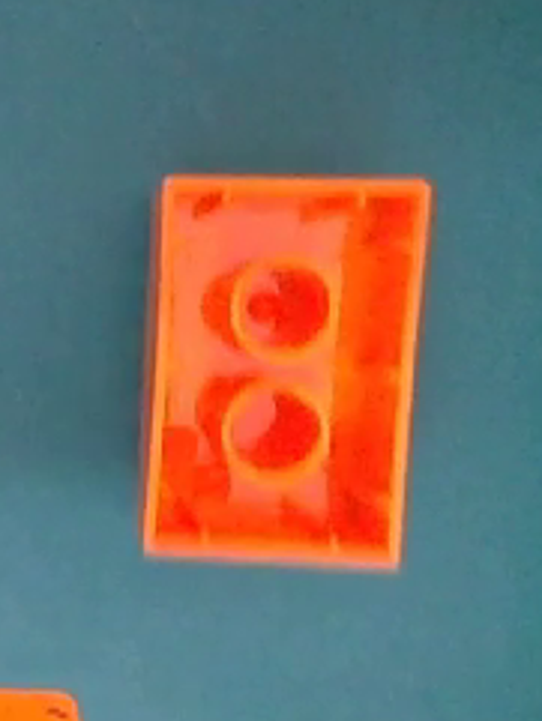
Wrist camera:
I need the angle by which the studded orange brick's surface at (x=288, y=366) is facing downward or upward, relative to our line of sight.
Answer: Downward by 5°
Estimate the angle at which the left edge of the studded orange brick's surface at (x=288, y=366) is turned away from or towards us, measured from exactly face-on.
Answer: Towards us by 6°
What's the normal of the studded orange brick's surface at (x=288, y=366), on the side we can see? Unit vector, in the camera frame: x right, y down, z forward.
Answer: [0.09, 0.09, -0.99]
